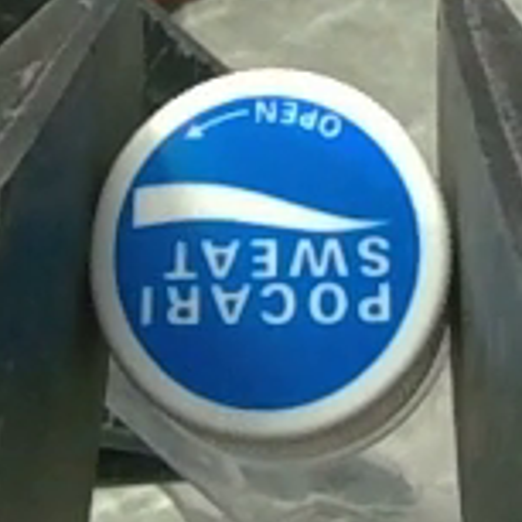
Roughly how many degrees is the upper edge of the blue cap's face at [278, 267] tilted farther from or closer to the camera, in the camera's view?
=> farther by 5 deg
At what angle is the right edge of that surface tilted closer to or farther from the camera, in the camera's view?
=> closer by 6 deg
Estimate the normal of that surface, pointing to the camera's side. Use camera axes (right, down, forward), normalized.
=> x=-0.11, y=-0.09, z=-0.99
